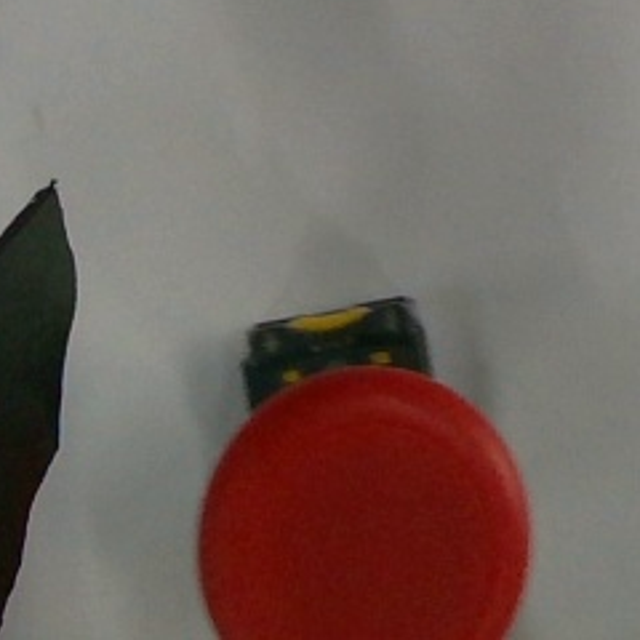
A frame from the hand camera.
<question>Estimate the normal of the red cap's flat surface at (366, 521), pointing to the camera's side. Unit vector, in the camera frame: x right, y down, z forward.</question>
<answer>[-0.02, 0.13, -0.99]</answer>
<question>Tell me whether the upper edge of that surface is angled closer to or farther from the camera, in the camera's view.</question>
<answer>Closer</answer>
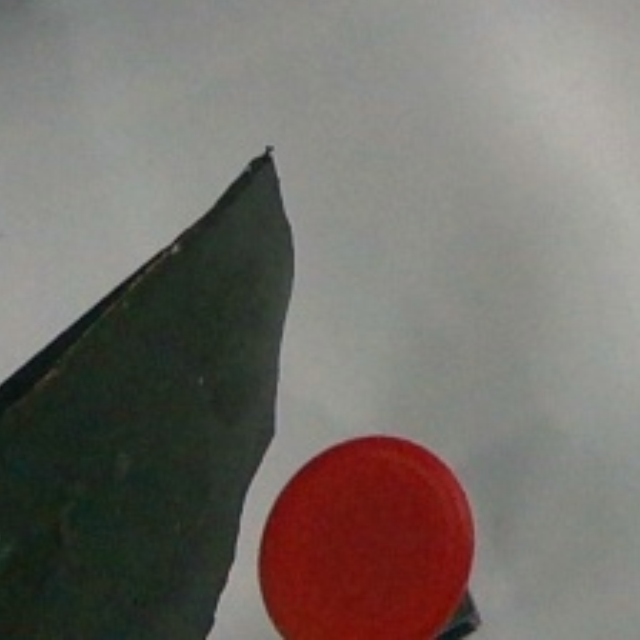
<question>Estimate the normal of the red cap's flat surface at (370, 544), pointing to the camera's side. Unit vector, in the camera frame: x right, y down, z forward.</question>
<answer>[-0.15, -0.24, -0.96]</answer>
